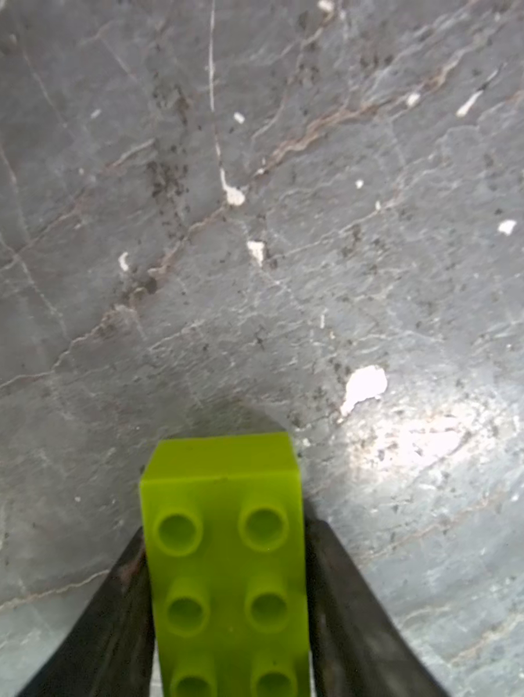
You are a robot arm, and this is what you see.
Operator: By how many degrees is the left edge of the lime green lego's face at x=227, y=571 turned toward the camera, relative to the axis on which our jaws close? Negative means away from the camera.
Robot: -1
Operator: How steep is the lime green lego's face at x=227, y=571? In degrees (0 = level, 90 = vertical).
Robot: 4 degrees
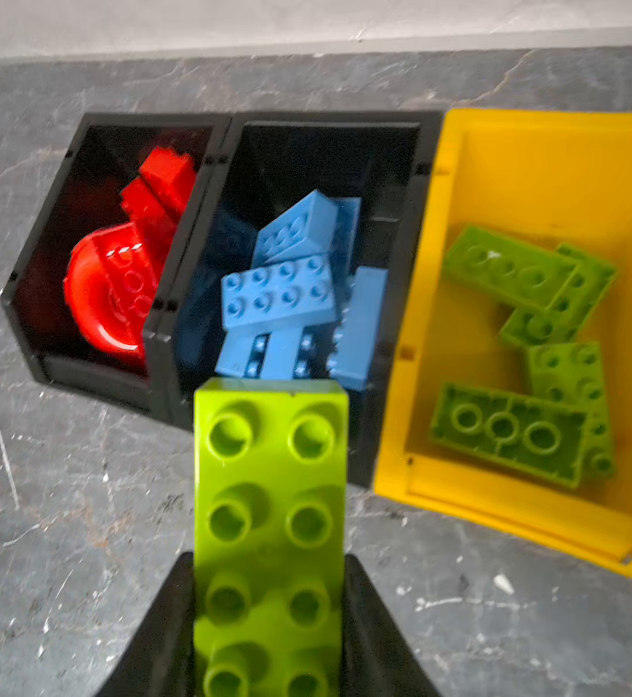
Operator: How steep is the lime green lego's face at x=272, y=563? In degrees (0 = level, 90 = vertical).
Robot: 22 degrees
